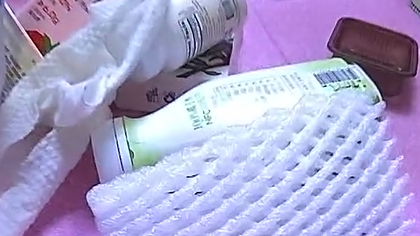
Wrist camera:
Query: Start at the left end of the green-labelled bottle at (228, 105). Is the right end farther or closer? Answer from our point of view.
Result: Farther
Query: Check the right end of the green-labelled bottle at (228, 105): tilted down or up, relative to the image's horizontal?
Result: Up
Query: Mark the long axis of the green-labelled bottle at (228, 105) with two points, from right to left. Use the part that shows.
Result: (366, 56) and (90, 157)
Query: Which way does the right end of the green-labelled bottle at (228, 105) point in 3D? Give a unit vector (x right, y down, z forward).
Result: x=0.92, y=-0.34, z=0.21
